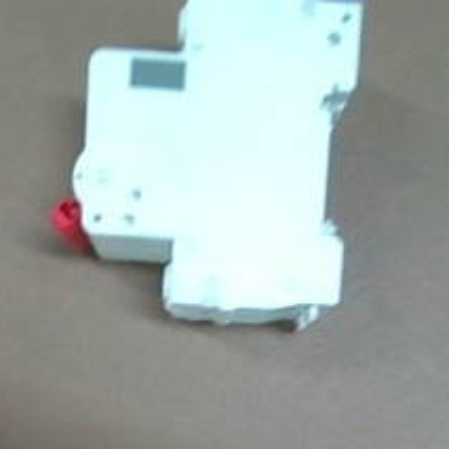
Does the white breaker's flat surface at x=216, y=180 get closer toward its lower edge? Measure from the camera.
Yep.

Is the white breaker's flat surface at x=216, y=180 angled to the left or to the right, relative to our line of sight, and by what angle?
2° to the right.

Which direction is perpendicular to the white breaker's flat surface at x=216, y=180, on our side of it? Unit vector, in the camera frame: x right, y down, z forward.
[0.04, -0.22, -0.98]

